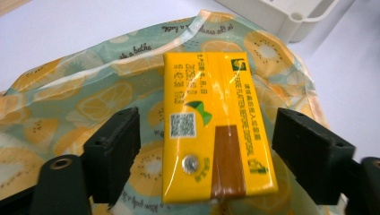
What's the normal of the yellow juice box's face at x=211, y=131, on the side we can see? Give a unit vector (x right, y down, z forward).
x=0.02, y=-0.41, z=-0.91
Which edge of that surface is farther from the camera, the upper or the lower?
Upper.
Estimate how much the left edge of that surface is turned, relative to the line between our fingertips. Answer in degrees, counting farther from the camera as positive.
-1
